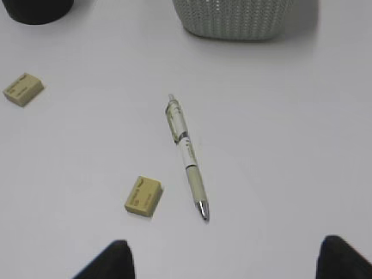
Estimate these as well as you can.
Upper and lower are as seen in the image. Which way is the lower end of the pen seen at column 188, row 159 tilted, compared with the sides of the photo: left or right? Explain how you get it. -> Ends: lower column 207, row 221; upper column 168, row 95
Result: right
